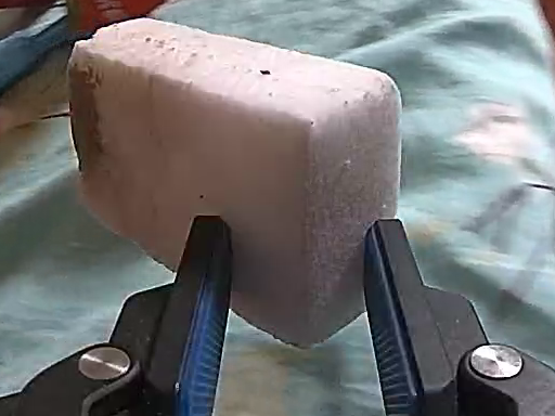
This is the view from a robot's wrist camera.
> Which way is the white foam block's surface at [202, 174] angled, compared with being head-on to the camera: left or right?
left
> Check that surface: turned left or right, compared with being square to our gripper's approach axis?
left
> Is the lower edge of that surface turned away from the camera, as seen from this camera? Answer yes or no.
yes
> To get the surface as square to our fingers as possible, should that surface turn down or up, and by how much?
turn it down by 3°
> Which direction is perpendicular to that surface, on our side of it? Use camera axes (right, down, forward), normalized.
[-0.67, 0.31, -0.67]
